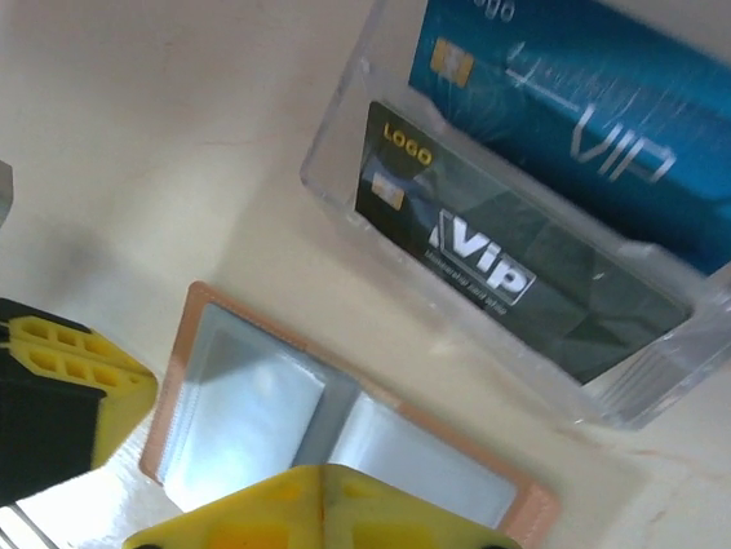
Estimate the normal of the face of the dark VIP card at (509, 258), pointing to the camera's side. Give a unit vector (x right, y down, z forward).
(-0.61, 0.57, -0.55)

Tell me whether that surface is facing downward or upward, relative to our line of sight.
Downward.

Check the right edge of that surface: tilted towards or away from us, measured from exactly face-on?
Towards us.

